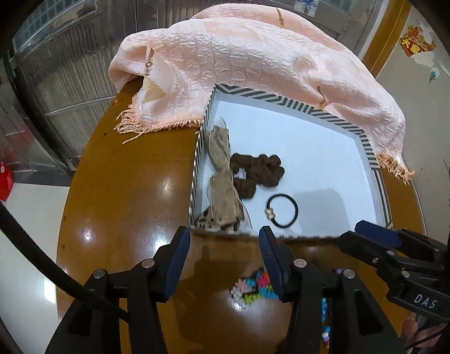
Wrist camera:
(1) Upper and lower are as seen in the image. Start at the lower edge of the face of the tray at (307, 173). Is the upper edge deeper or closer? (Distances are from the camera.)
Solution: Deeper.
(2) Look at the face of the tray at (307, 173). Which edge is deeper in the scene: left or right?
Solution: Right.
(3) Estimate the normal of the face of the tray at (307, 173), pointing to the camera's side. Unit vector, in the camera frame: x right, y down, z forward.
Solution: (0.14, -0.45, -0.88)
